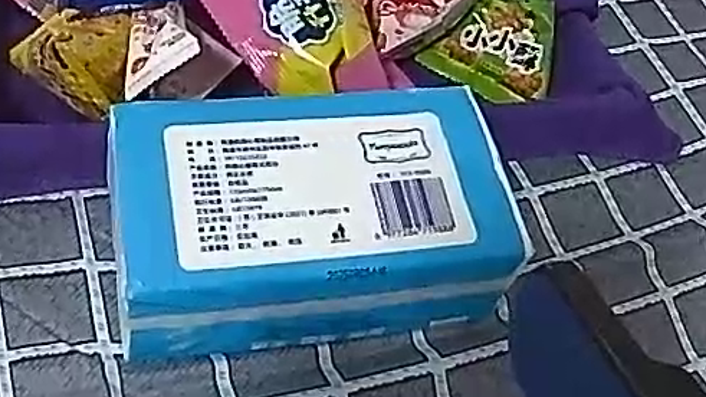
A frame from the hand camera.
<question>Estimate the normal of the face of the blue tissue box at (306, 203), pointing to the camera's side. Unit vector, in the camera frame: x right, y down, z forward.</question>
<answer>x=0.22, y=-0.53, z=-0.82</answer>
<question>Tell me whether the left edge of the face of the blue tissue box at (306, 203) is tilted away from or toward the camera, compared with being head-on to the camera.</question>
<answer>Toward the camera</answer>
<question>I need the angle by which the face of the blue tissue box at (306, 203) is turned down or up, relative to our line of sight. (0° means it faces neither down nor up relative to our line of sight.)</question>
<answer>Up by 33°</answer>
